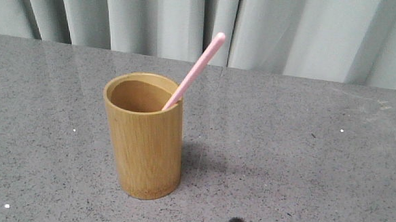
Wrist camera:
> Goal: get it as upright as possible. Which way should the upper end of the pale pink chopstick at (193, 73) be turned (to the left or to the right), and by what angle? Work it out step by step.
Ends: upper (224, 33); lower (164, 111)
Axis, lower to upper (right, down, forward): x=0.50, y=-0.55, z=-0.67
Up: x=0.06, y=-0.82, z=-0.57
Result: turn it 27° to the left
